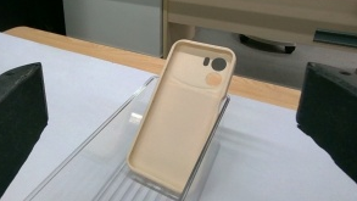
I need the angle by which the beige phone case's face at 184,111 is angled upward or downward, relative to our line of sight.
17° up
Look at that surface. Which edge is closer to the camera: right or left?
right
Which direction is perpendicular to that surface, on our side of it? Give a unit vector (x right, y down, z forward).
(-0.16, -0.33, -0.93)
